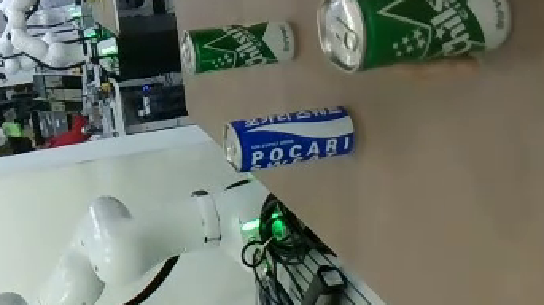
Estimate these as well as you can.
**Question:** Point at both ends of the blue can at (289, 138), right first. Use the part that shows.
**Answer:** (353, 128) and (225, 149)

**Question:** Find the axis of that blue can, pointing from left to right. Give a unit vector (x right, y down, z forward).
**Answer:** (0.91, -0.16, 0.38)

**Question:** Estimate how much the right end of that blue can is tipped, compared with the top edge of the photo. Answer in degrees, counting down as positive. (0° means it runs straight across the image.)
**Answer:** -9

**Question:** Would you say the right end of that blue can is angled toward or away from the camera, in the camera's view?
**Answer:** Away.

